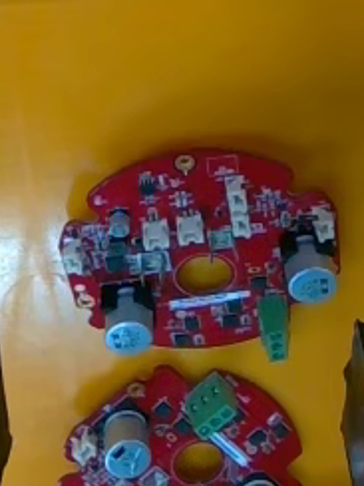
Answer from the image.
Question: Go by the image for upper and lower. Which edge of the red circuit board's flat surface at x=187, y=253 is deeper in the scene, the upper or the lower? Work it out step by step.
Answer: Normal (right, down, forward): x=0.06, y=0.72, z=-0.69
Result: Lower

